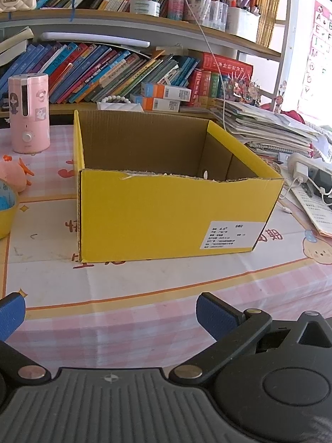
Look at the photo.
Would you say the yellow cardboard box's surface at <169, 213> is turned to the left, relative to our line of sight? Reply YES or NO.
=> NO
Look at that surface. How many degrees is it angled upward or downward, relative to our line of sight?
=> down by 39°
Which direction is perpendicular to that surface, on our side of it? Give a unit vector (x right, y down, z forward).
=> x=0.29, y=0.63, z=-0.72
